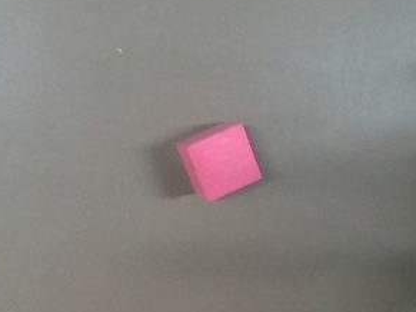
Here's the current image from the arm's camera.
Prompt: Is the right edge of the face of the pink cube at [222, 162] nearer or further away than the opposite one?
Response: Further away.

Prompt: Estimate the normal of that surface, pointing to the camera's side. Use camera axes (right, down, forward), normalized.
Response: (0.22, 0.08, -0.97)

